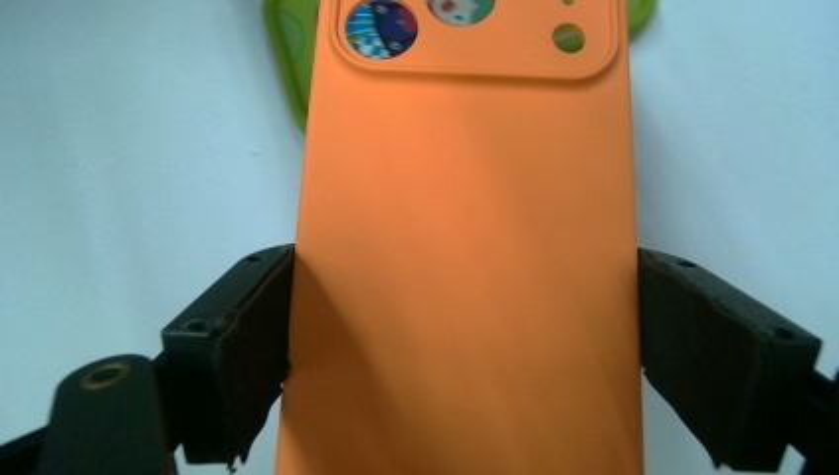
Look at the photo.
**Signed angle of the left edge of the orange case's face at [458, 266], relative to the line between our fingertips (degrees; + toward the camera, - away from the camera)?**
-1

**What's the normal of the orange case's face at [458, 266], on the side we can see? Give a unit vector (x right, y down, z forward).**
[-0.01, -0.15, -0.99]

